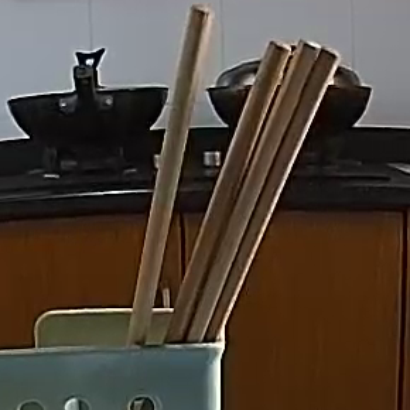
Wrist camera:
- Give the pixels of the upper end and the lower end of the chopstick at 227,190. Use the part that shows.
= 280,41 and 175,340
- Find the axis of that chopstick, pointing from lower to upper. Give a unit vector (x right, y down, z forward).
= [0.29, -0.88, -0.37]
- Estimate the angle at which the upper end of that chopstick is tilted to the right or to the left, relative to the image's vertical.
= 19° to the right
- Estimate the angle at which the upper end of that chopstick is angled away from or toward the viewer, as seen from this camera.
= 21° toward the viewer
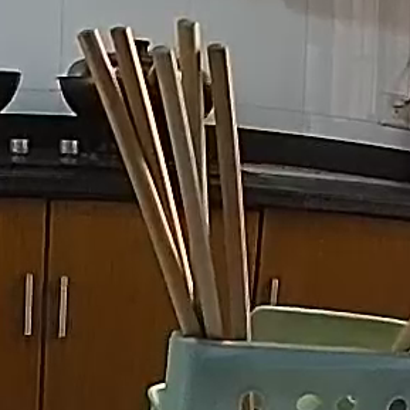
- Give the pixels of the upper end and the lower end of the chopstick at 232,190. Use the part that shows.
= 217,43 and 241,339
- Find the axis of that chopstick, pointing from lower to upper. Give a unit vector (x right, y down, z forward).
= [-0.07, -0.88, -0.46]
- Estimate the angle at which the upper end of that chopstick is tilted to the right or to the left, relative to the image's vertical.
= 5° to the left
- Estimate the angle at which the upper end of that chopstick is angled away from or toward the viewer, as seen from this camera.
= 28° toward the viewer
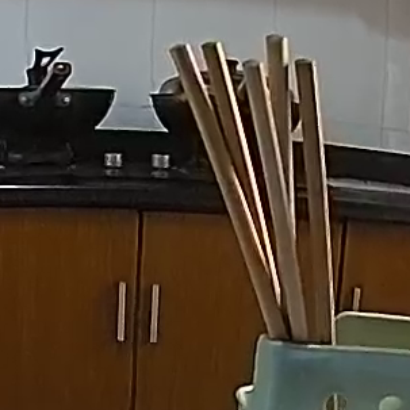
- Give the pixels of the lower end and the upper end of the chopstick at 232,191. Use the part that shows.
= 280,341 and 178,43
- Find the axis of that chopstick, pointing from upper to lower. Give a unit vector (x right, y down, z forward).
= [0.31, 0.93, 0.20]
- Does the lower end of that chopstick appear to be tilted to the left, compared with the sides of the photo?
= No
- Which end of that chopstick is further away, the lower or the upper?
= The lower end
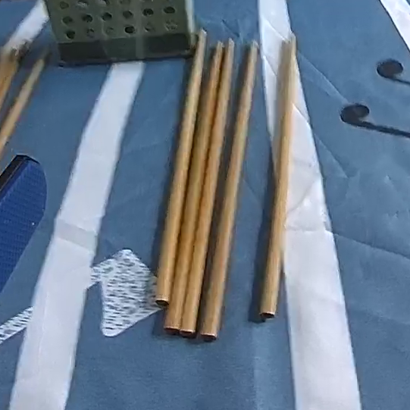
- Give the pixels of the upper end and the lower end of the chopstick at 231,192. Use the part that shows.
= 253,42 and 208,339
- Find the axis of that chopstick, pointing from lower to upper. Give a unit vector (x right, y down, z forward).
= [0.15, -0.76, 0.63]
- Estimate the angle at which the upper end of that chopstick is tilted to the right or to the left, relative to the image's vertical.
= 9° to the right
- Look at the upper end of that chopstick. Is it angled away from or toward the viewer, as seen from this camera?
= Away from the viewer
